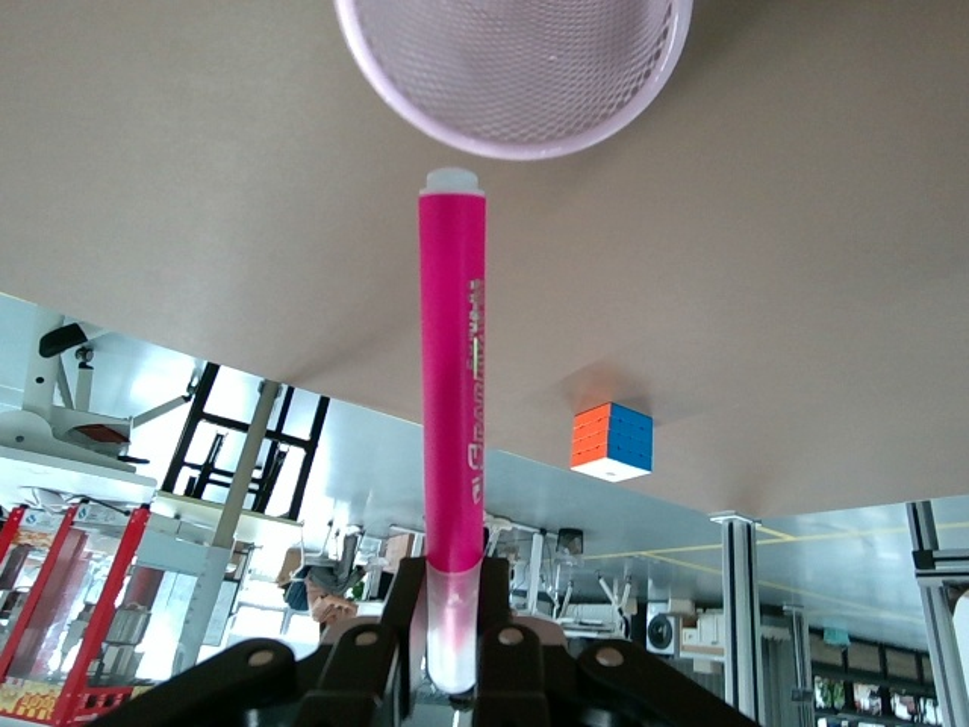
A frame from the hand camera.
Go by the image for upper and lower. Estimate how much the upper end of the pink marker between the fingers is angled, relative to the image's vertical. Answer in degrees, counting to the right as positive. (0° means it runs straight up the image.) 0
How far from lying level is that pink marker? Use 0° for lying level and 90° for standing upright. 50 degrees
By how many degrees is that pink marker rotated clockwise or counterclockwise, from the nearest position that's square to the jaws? CW by 2 degrees
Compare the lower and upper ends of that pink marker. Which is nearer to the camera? Upper
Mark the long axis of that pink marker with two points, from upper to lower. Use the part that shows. <454, 168> and <453, 693>
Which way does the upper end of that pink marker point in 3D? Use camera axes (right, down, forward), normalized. x=0.02, y=-0.97, z=-0.24
